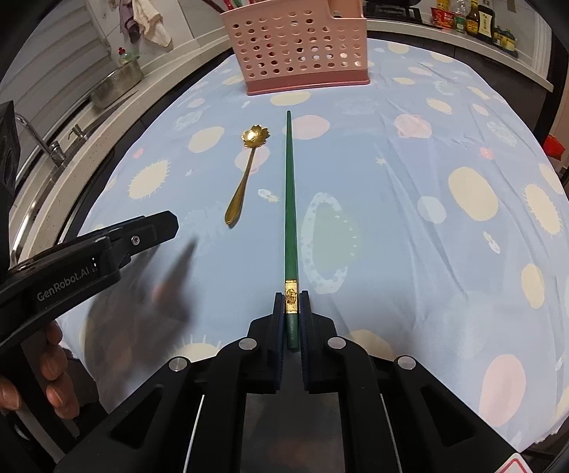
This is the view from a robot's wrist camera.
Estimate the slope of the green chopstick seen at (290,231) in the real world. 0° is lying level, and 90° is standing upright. 2°.
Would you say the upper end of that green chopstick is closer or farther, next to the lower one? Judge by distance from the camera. Farther.
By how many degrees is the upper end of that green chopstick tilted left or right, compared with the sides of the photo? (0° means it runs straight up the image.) Left by 1°.
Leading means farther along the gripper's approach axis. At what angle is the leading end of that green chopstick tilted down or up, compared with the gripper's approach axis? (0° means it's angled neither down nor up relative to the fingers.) Up by 45°.
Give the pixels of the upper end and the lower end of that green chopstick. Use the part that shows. (288,110) and (292,352)
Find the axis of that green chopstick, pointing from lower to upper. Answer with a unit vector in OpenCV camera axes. x=0.00, y=-0.84, z=0.54
